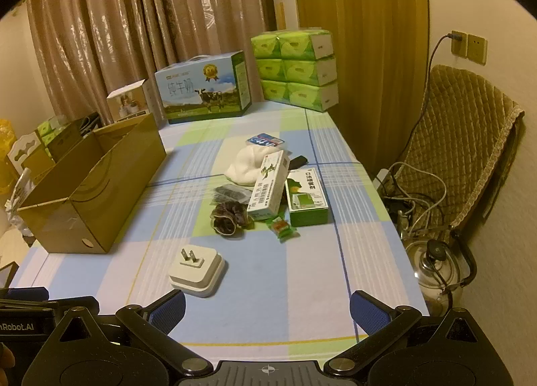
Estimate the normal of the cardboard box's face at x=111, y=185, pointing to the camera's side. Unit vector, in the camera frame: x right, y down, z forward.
x=0.99, y=-0.04, z=-0.09
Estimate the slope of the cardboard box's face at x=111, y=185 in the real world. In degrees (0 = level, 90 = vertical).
88°
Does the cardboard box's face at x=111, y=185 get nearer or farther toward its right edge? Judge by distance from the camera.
Farther
